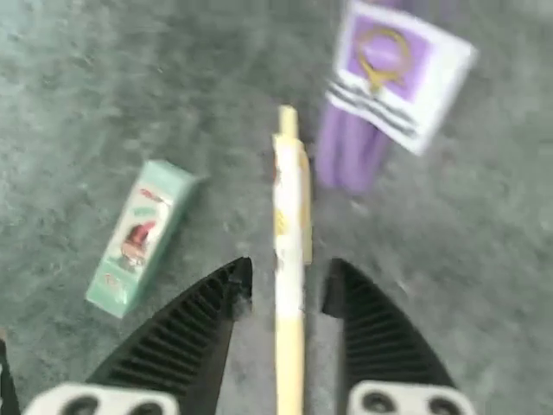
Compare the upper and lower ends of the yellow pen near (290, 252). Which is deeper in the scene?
lower
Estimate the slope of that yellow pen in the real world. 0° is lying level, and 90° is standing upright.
1 degree
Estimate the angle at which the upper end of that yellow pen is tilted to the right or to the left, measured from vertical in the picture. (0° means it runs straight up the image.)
0 degrees
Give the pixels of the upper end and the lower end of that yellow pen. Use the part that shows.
(291, 105) and (290, 414)
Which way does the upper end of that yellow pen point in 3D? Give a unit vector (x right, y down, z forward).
(0.00, -0.99, -0.11)
